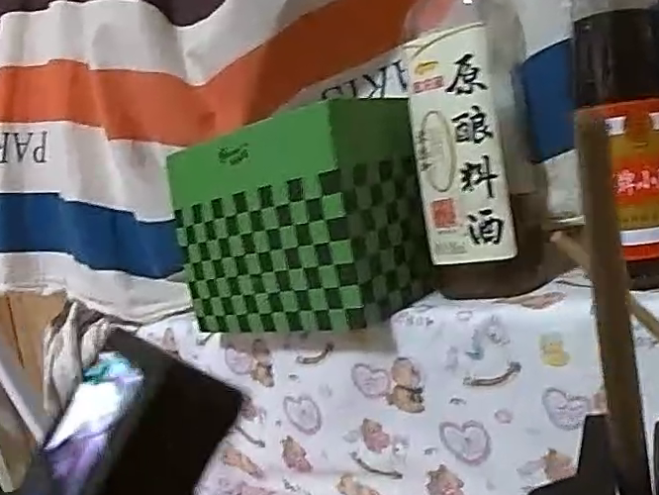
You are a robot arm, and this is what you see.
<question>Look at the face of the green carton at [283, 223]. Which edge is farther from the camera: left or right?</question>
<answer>Left.</answer>
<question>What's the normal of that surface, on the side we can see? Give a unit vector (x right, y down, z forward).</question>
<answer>[-0.63, 0.22, -0.74]</answer>
